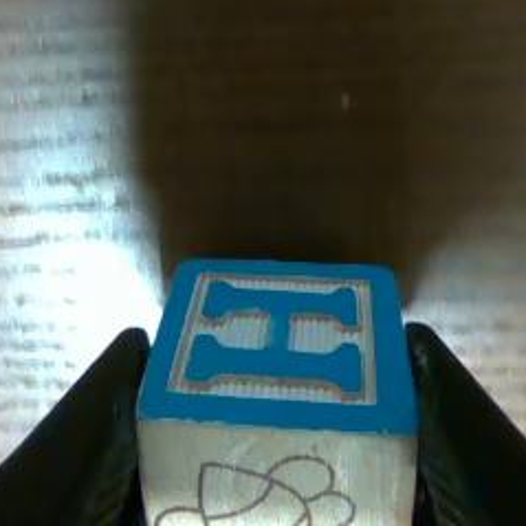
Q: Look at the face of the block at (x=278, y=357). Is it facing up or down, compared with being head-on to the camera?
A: Up.
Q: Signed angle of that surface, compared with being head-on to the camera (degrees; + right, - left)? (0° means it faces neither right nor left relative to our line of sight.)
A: 1
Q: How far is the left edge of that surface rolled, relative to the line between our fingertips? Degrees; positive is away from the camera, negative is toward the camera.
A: 0
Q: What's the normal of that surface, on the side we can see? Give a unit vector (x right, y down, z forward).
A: [0.00, -0.78, -0.63]
